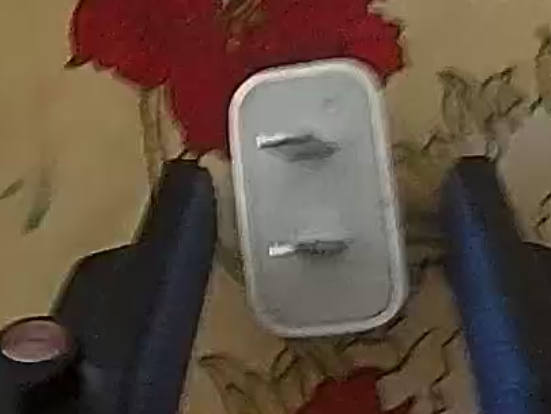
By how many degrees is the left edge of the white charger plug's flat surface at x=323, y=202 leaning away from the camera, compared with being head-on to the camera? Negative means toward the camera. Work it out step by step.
Normal (right, down, forward): (-0.19, 0.01, -0.98)
Result: 8
